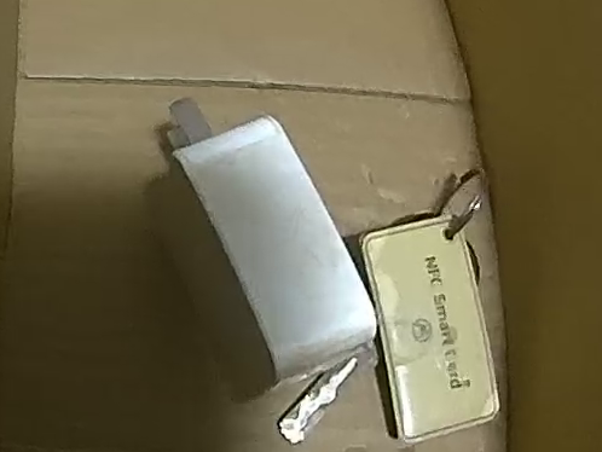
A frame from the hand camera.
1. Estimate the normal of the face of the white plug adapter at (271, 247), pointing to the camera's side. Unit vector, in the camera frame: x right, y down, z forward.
x=0.25, y=-0.38, z=-0.89
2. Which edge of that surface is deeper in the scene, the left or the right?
the right edge
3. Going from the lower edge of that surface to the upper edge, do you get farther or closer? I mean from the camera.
farther
